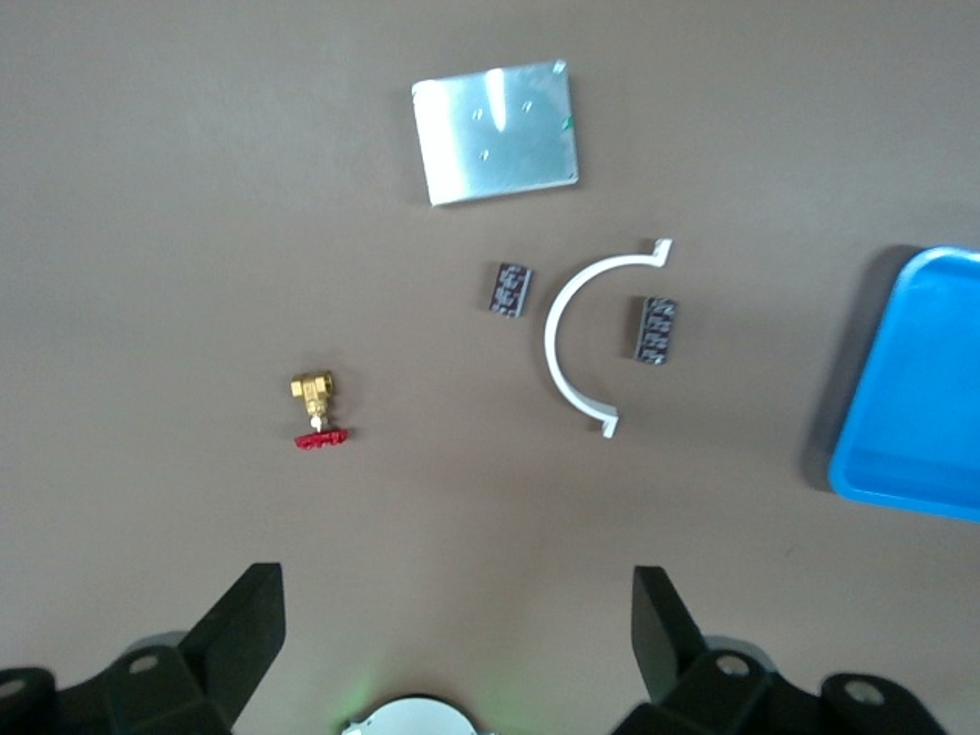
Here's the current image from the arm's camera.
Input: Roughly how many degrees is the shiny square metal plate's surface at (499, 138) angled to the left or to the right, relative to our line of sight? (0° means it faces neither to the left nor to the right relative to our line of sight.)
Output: 1° to the right
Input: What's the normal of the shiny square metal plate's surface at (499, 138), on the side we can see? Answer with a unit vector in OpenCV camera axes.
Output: (0.00, 0.27, -0.96)
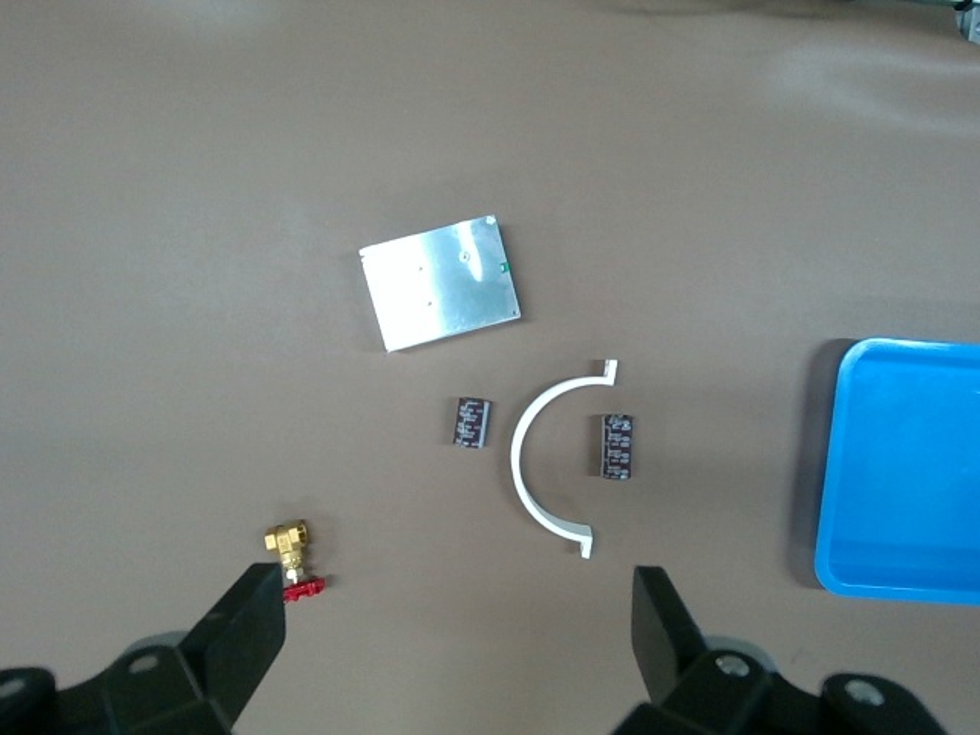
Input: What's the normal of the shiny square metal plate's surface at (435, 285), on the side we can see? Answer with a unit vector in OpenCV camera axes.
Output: (0.02, 0.08, -1.00)
